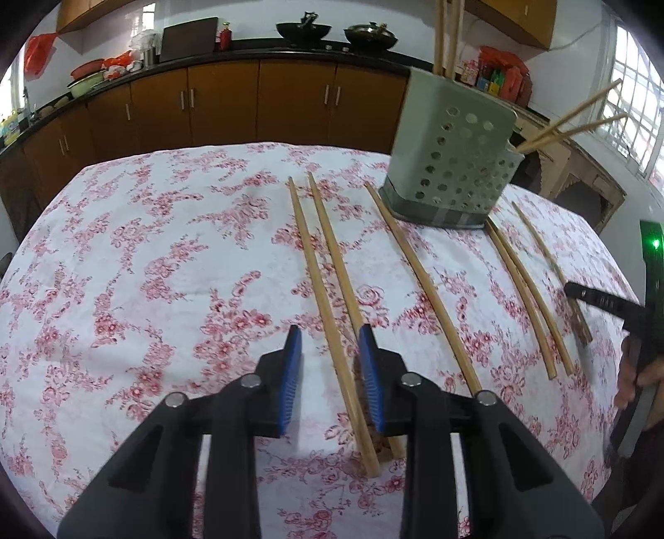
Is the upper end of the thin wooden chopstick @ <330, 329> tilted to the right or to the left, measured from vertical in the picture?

to the left

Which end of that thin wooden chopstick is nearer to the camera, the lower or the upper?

the lower end

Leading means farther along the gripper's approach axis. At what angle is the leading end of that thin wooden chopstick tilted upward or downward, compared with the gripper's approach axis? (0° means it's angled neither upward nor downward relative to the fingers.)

36 deg upward

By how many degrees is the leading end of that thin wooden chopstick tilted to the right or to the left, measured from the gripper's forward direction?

17 deg to the left

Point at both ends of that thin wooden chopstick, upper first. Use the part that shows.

<289, 177> and <375, 477>

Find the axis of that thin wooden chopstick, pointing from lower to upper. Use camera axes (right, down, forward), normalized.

x=-0.25, y=-0.76, z=0.61

